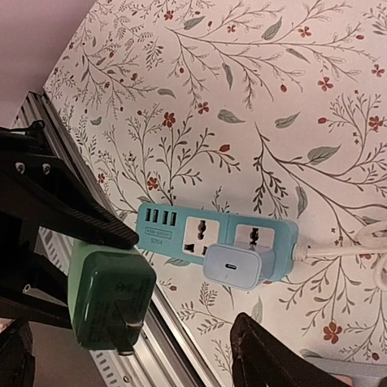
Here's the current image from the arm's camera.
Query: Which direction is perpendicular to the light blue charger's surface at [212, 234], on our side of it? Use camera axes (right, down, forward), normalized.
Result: (-0.50, -0.10, -0.86)
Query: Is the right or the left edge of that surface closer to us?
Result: the right edge
